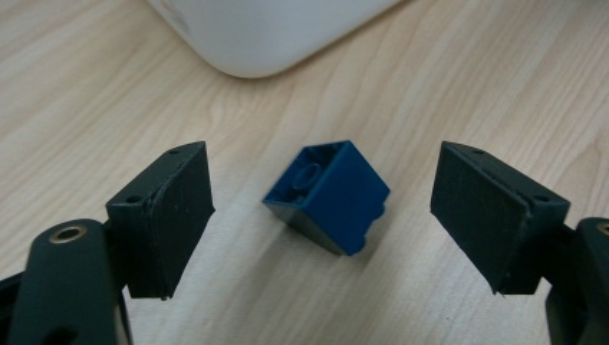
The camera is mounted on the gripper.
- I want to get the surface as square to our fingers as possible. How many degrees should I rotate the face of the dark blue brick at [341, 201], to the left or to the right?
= Turn it 27° to the left.
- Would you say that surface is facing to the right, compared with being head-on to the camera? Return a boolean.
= True
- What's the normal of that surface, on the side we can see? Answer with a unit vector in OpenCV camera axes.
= [0.44, 0.00, -0.90]
